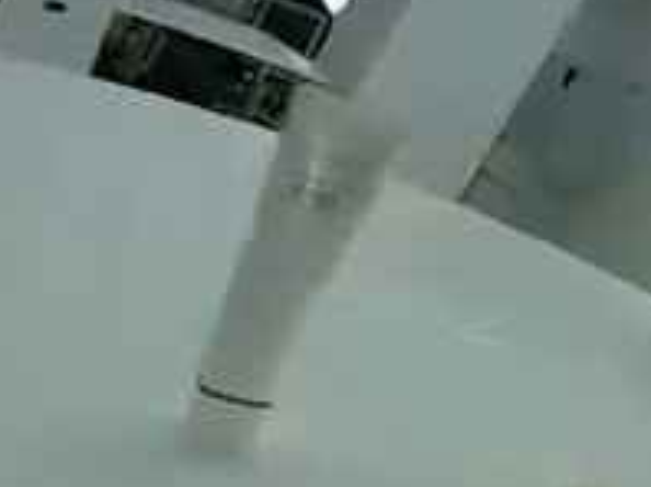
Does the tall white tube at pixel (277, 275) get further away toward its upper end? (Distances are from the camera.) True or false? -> false
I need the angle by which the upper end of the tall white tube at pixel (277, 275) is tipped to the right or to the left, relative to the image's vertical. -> right by 23 degrees
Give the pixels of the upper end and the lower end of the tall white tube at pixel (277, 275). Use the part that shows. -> (356, 105) and (208, 450)
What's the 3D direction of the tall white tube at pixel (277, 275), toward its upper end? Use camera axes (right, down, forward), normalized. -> x=0.40, y=-0.88, z=-0.27
